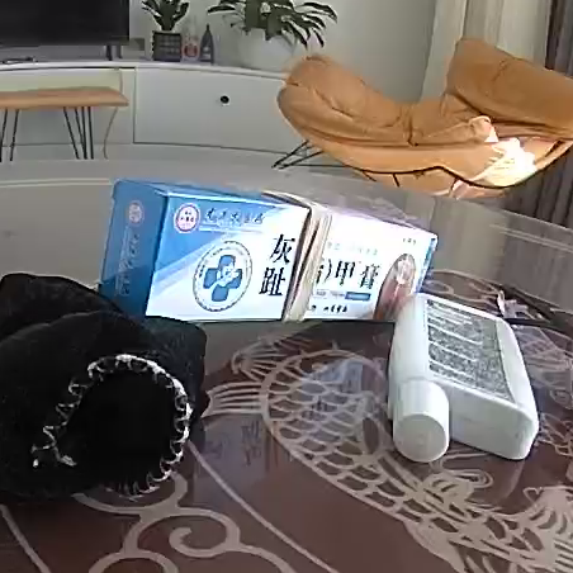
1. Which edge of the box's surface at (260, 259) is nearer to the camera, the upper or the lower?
The upper edge
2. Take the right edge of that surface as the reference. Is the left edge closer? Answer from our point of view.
Yes
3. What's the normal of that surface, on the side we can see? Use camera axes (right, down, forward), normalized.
[0.72, 0.33, -0.61]
